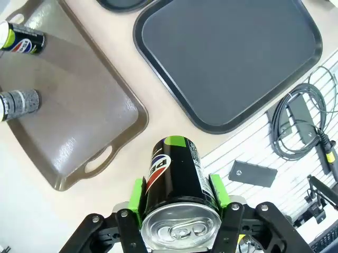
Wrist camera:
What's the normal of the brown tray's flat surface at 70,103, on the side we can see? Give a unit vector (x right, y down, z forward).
x=-0.03, y=0.23, z=-0.97
